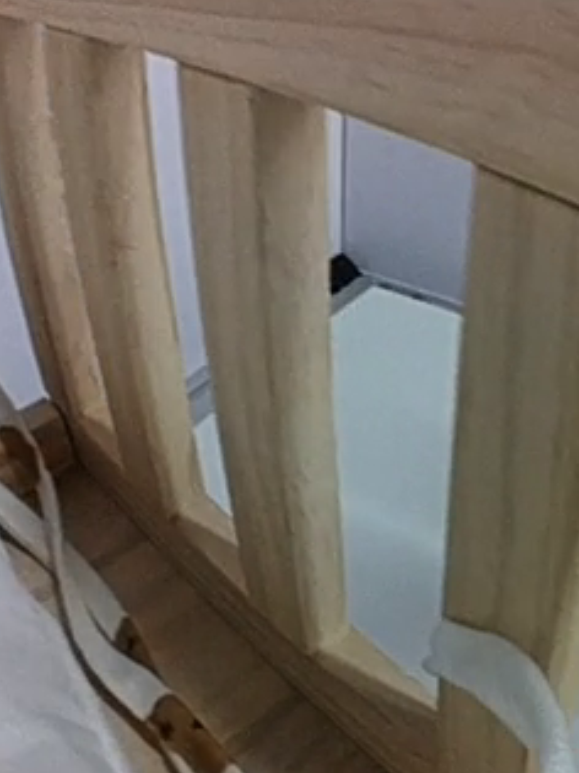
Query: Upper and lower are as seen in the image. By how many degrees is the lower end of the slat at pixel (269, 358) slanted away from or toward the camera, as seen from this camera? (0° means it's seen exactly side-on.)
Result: 41 deg away
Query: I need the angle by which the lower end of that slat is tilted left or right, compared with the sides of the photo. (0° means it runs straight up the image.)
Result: 5 deg right
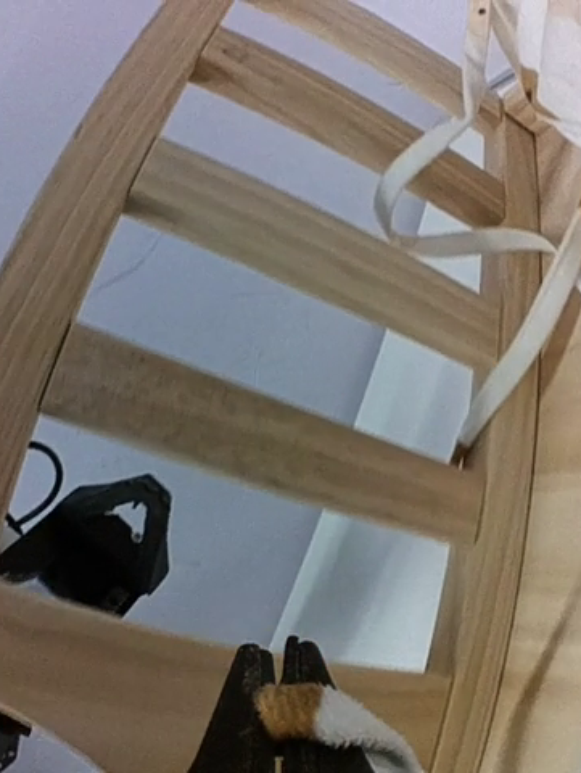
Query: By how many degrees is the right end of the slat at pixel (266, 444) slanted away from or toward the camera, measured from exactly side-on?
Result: 23 deg away
